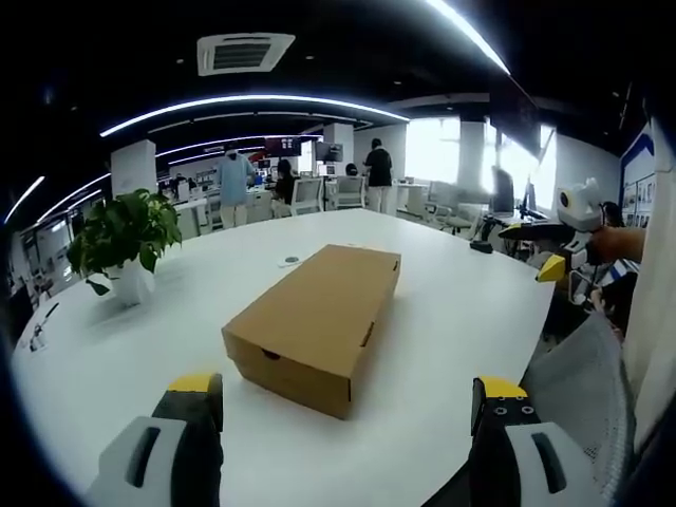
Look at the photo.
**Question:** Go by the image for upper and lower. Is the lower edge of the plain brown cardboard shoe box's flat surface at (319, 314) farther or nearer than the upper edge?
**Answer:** nearer

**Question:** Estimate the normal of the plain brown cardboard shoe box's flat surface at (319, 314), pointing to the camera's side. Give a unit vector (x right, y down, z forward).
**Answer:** (-0.01, -0.93, -0.37)

